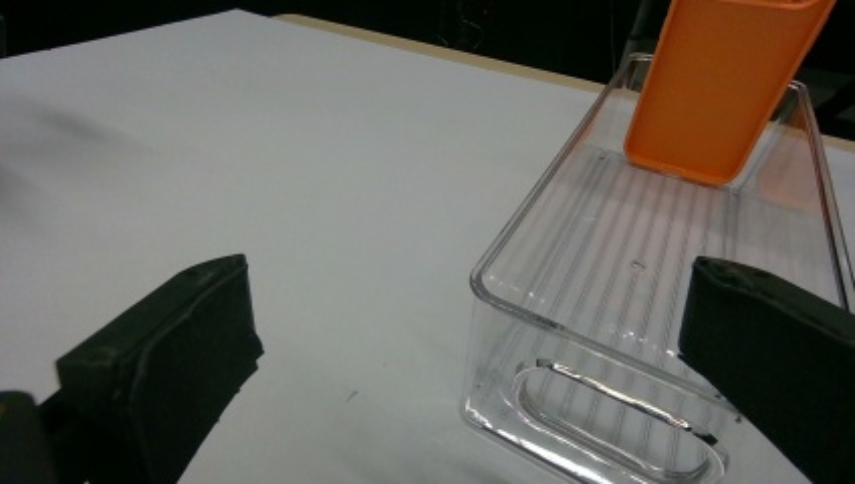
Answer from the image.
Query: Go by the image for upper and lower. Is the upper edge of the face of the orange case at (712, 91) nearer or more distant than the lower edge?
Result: Nearer.
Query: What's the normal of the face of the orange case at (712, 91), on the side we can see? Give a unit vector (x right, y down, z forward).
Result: [-0.49, 0.48, -0.73]
